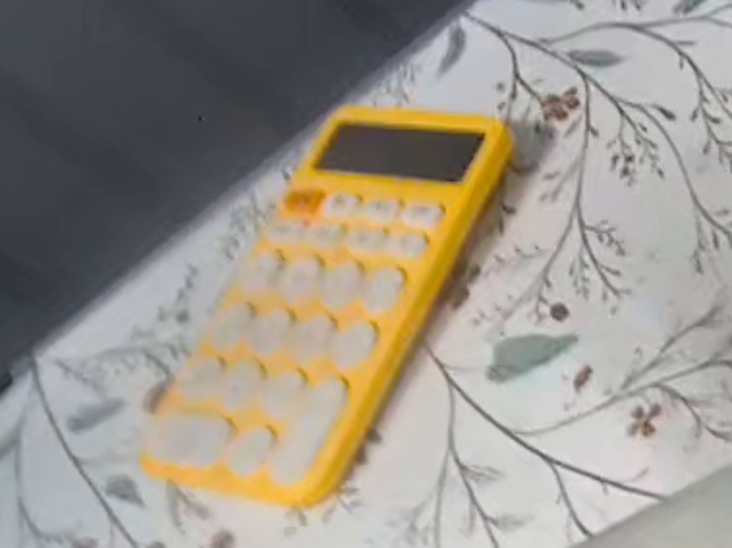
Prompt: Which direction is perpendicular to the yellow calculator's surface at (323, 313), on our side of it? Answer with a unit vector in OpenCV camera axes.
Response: x=-0.68, y=-0.49, z=-0.55

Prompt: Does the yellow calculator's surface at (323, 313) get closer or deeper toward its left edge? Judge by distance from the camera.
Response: Deeper

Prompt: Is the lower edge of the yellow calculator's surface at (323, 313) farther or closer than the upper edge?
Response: Closer

